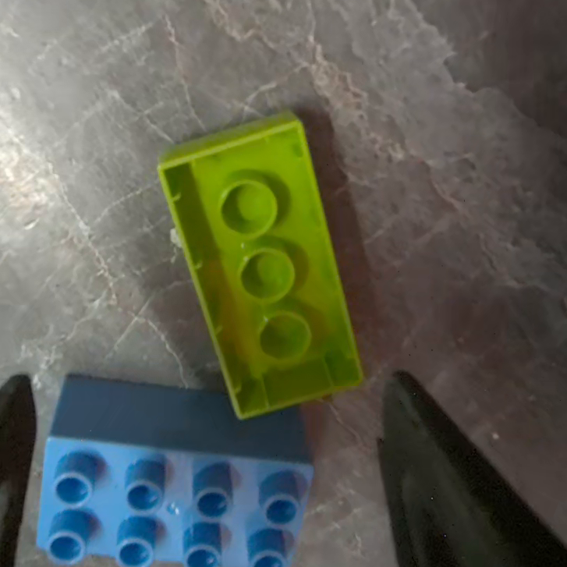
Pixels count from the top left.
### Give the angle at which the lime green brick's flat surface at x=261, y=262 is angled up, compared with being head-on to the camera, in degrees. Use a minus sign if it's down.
-29

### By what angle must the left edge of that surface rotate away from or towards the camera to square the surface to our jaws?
turn it 4° away from the camera

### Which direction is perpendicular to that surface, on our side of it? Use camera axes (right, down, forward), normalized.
x=0.22, y=0.50, z=-0.84

